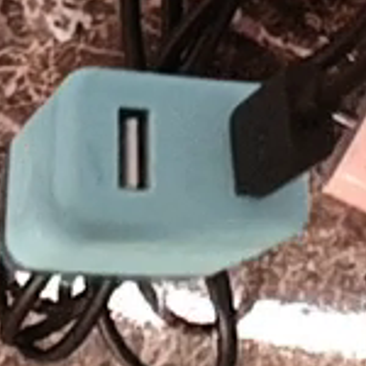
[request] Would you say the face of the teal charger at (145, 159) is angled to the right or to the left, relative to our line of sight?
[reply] To the right
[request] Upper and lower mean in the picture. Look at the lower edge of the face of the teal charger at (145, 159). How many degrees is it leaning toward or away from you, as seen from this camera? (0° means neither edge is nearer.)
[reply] 3 degrees toward me
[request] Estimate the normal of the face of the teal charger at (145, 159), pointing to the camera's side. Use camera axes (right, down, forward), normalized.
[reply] (0.36, -0.02, -0.93)
